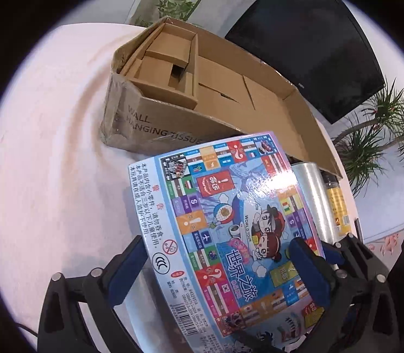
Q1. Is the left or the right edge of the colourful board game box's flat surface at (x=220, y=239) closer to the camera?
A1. the left edge

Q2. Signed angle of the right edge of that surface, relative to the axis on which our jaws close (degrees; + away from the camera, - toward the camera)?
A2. 10

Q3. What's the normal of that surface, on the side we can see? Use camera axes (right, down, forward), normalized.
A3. (0.10, -0.35, -0.93)

